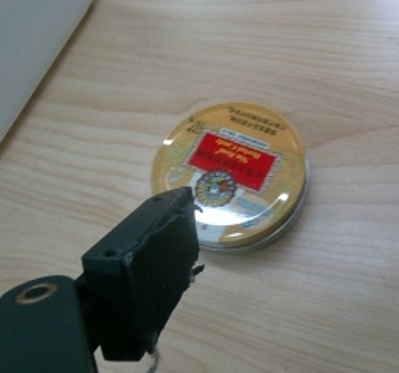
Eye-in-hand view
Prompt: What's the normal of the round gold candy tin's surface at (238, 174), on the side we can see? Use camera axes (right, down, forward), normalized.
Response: x=-0.33, y=-0.39, z=-0.86

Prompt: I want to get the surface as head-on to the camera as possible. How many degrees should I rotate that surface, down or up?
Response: Turn it 26 degrees down

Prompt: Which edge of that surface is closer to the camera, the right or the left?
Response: The right edge

